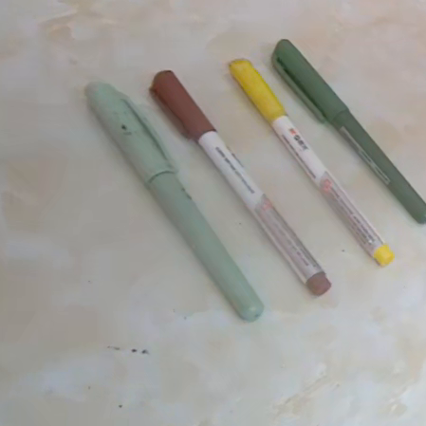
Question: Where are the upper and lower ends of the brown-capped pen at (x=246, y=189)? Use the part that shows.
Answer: (x=156, y=74) and (x=325, y=291)

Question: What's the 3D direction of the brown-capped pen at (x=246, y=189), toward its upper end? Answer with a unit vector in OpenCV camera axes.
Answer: [-0.50, -0.73, 0.46]

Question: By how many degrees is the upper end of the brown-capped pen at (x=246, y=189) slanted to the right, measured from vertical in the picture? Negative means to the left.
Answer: -38

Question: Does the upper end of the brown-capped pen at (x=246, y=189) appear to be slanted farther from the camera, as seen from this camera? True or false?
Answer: True

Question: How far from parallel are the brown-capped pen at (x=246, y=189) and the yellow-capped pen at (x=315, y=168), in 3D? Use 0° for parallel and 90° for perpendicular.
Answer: 2 deg

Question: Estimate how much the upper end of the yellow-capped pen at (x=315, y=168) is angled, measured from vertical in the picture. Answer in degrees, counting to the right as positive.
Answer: -37

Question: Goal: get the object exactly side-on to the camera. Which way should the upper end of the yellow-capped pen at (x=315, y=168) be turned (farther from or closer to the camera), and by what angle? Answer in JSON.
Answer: {"turn": "closer", "degrees": 28}

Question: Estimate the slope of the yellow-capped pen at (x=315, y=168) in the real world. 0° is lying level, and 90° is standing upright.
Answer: 1 deg

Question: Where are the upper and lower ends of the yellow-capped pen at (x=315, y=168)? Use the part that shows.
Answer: (x=234, y=60) and (x=387, y=264)

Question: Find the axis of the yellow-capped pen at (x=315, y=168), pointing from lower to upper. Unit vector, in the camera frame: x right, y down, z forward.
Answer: [-0.48, -0.74, 0.47]

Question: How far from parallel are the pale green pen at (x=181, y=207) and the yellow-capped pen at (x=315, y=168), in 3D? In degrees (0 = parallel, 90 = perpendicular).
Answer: 2 deg

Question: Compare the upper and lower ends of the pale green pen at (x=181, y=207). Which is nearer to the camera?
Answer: The lower end

